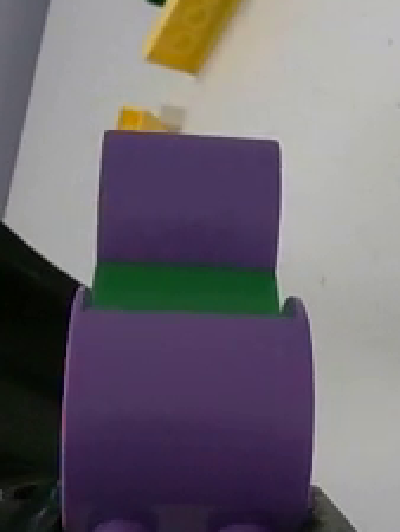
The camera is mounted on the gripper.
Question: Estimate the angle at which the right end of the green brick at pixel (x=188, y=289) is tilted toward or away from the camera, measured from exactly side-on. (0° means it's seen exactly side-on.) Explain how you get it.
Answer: Ends: right (x=281, y=294); left (x=94, y=284)
Axis, left to right (right, down, forward): [1.00, 0.06, 0.03]
Result: 1 degree away.

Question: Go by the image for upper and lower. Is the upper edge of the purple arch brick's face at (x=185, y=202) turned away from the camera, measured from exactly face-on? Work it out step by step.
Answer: Normal (right, down, forward): [0.10, -0.31, -0.94]
Result: Yes.

